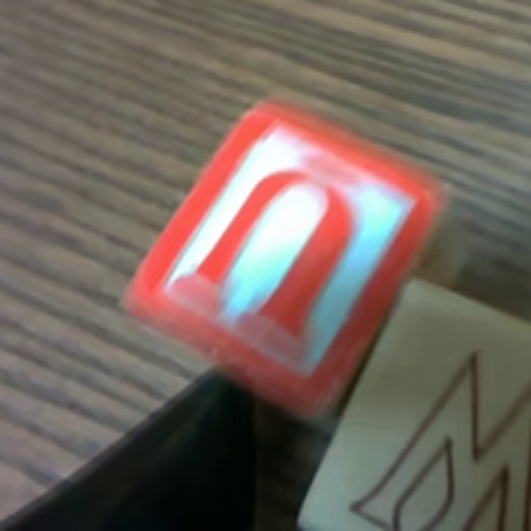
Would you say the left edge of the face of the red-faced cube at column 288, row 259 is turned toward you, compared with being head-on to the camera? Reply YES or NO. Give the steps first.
Normal (right, down, forward): [-0.35, -0.17, -0.92]
Result: NO

